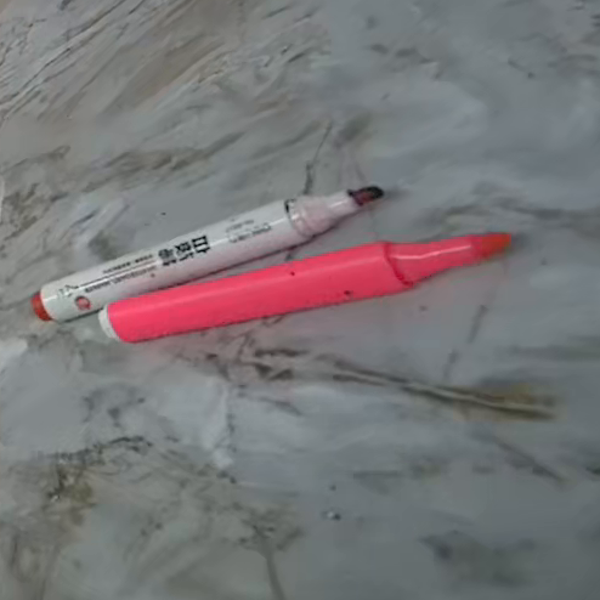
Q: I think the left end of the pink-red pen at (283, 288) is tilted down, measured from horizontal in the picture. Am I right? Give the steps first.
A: Ends: left (104, 328); right (509, 238)
Result: yes
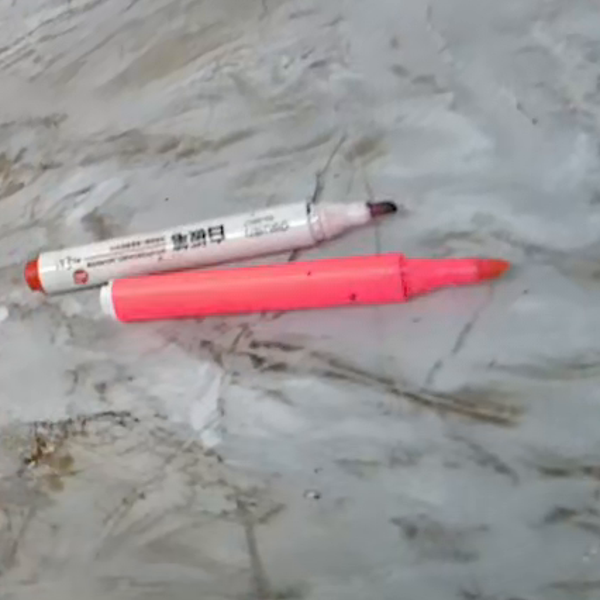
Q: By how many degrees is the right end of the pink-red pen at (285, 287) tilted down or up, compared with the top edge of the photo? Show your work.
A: Ends: right (509, 268); left (100, 303)
Result: 5 deg up
